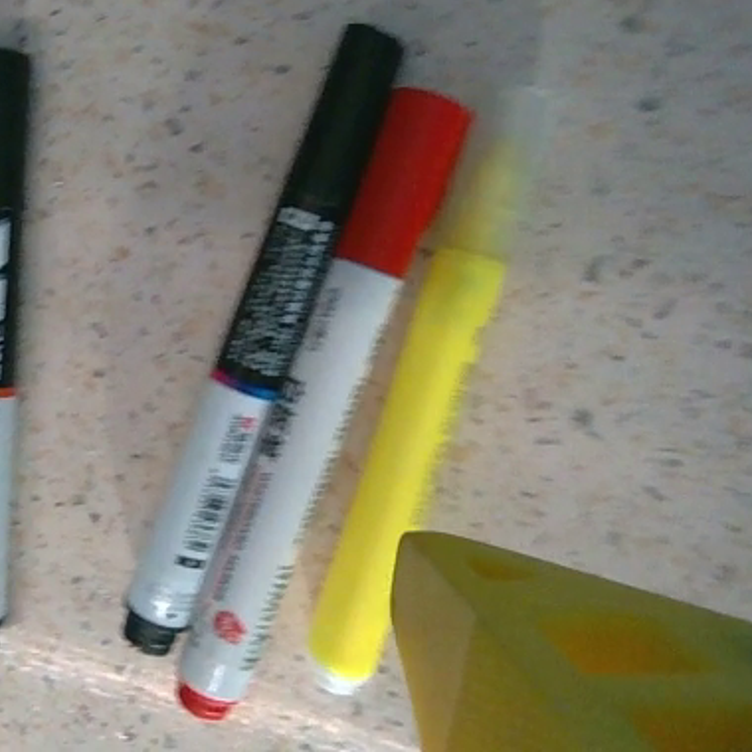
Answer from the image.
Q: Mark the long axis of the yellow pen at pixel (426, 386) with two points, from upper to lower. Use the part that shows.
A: (527, 88) and (321, 687)
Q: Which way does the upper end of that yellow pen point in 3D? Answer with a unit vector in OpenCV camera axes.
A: x=0.32, y=-0.94, z=-0.09
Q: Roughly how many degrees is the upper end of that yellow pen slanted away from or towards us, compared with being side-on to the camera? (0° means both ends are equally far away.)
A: towards by 5°
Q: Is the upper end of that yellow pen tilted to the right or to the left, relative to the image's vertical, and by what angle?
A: right by 19°
